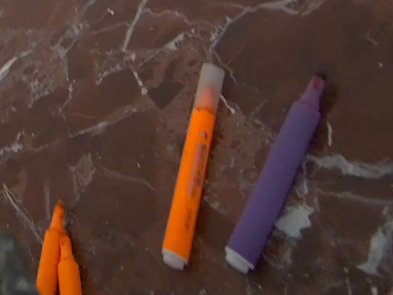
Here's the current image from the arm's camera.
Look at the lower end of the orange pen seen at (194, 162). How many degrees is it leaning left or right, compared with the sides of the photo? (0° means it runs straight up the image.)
11° left.

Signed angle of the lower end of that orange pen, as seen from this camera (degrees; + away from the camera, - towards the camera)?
-21

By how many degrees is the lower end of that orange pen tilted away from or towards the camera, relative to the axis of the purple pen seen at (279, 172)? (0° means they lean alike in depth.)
11° towards.

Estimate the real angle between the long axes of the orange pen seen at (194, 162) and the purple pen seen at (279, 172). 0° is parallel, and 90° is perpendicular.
17°.

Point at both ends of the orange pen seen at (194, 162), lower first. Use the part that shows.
(173, 267) and (214, 65)

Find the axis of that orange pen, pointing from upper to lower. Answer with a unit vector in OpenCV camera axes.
(-0.24, 0.89, -0.38)

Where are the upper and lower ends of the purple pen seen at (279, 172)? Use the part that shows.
(321, 77) and (236, 269)

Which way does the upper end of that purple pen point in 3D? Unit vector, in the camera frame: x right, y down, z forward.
(0.47, -0.86, 0.19)

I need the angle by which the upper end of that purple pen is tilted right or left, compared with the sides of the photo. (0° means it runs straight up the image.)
24° right.

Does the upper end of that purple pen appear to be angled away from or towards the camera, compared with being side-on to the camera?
Away.

